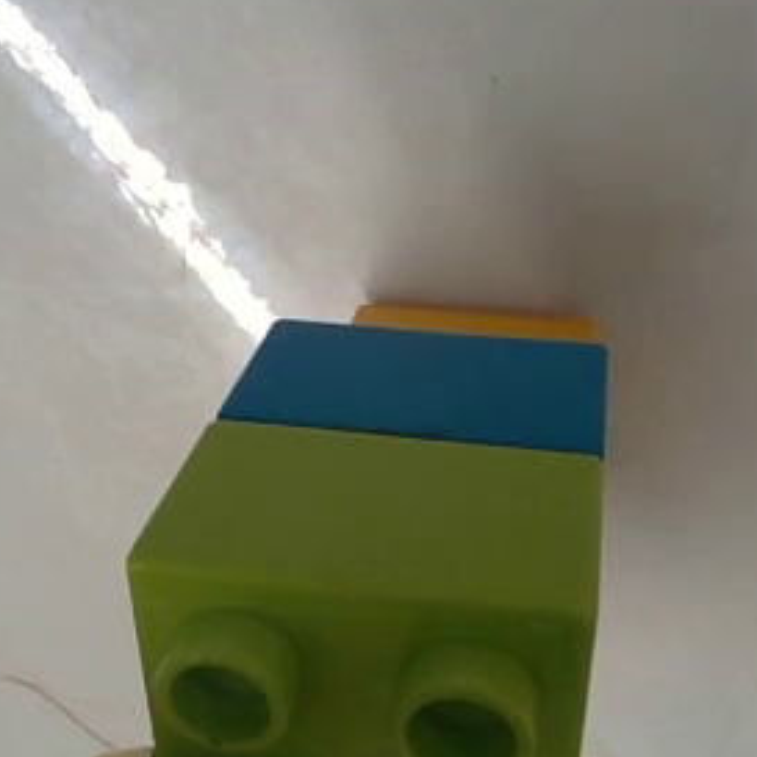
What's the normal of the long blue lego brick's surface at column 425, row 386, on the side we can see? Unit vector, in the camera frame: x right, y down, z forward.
x=0.03, y=-0.90, z=-0.44
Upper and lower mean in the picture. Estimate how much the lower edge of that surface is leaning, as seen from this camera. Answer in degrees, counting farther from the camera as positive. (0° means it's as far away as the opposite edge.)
-64
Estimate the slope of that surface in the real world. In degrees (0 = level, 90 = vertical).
89 degrees
